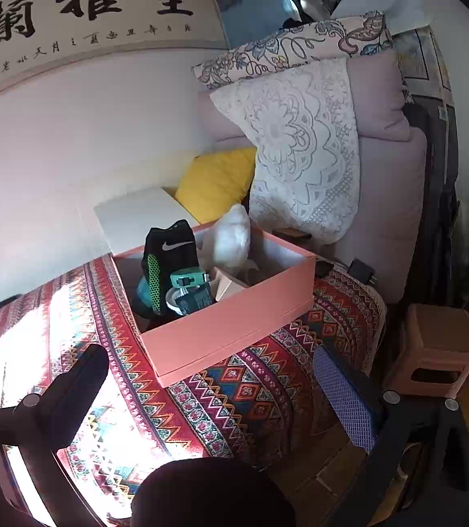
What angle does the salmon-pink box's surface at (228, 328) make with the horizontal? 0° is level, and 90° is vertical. 85 degrees
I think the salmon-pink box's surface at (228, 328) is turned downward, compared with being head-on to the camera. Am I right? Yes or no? yes
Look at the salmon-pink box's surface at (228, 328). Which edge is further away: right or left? right
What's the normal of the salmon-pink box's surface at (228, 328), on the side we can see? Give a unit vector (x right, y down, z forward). (0.55, 0.43, -0.72)
